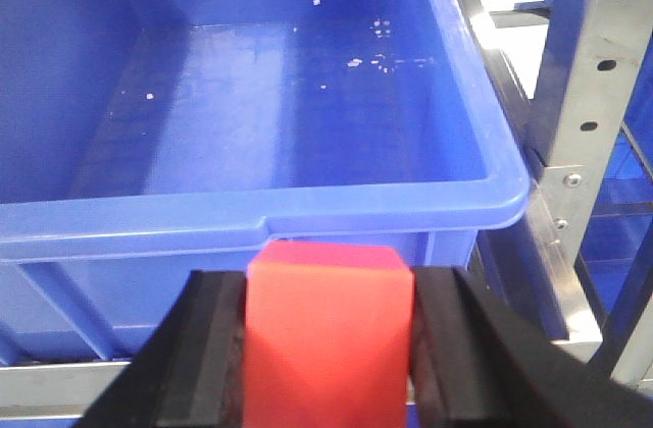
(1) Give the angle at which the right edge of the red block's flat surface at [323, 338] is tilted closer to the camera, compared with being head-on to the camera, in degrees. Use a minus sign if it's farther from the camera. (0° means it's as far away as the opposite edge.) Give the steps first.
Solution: Normal (right, down, forward): (0.03, 0.18, -0.98)
Result: -1
